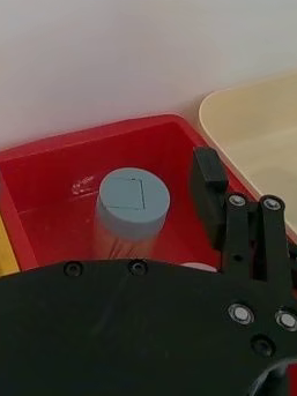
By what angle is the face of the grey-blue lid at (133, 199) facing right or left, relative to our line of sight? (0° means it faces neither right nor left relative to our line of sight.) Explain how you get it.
Normal (right, down, forward): [0.15, -0.63, -0.76]
Result: 10 deg right
